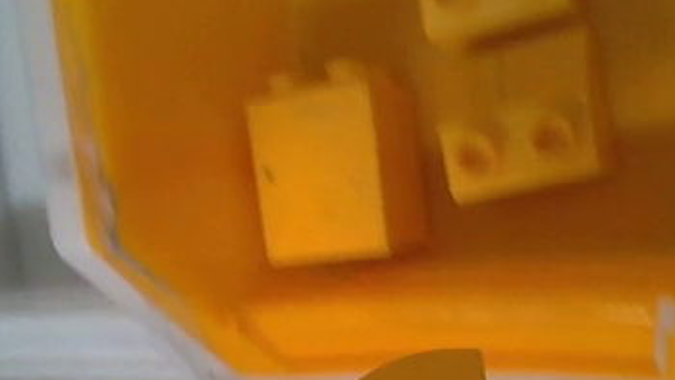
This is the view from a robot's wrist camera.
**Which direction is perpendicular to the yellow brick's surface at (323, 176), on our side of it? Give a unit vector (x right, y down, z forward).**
x=-0.41, y=0.01, z=-0.91

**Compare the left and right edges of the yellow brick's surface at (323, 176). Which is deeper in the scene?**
Left

